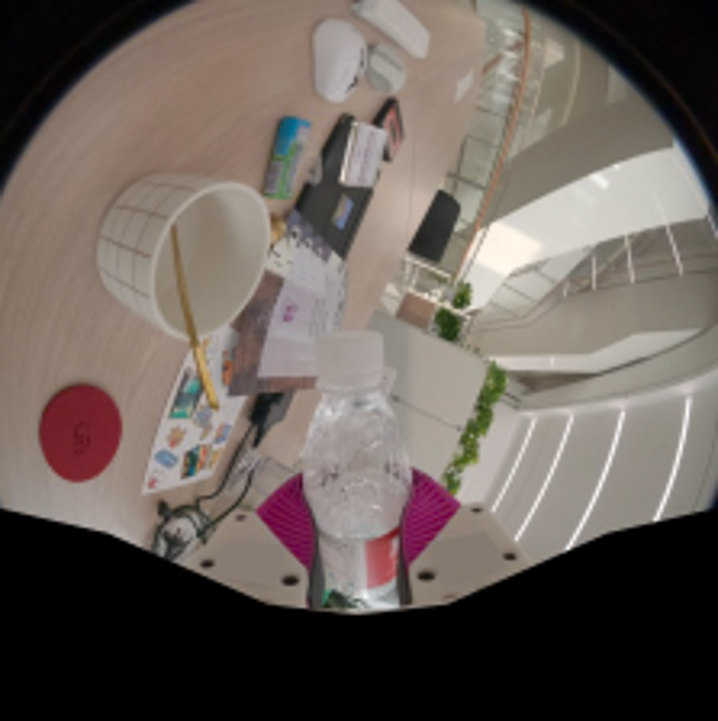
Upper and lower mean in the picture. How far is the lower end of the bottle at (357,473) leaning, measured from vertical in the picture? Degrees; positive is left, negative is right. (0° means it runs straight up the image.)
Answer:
-3
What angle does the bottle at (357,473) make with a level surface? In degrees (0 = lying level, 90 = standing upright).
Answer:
26°
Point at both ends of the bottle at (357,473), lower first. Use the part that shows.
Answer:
(365,608) and (350,332)
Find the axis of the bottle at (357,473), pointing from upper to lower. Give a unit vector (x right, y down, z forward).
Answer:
[0.04, 1.00, 0.02]
